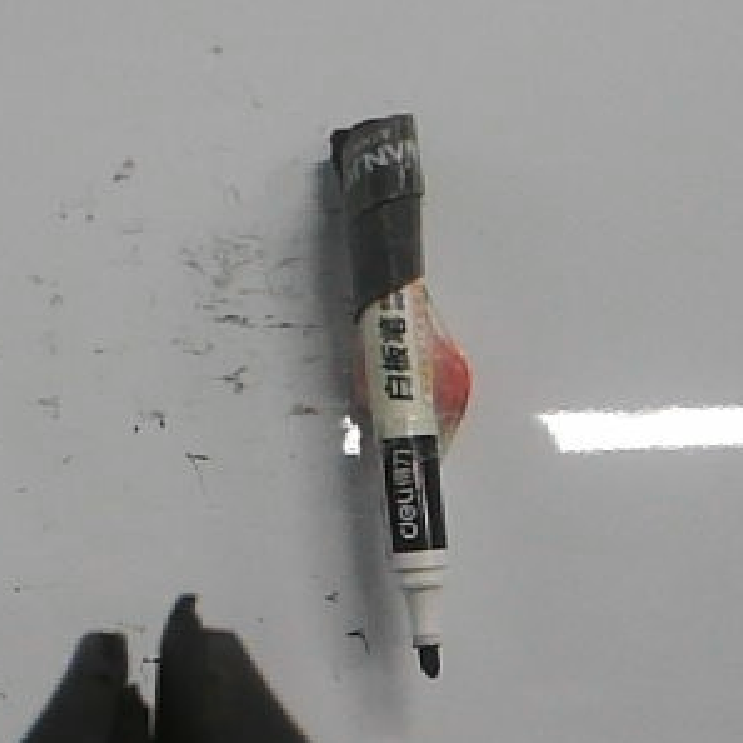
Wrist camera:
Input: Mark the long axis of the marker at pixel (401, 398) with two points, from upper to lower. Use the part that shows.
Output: (371, 119) and (432, 676)
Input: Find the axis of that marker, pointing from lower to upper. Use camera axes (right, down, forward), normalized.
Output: x=-0.11, y=-0.99, z=0.13
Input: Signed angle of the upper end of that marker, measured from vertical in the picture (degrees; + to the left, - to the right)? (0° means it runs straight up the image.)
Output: 6
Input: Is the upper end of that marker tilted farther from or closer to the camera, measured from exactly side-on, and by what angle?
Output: Farther from the camera by 6 degrees.
